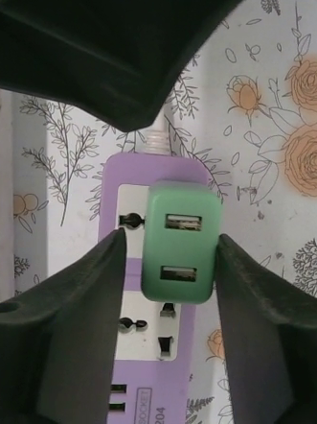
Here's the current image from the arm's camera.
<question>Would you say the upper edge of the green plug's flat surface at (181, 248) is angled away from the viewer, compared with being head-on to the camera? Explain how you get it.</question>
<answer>Normal (right, down, forward): [-0.02, 0.14, -0.99]
Result: no</answer>
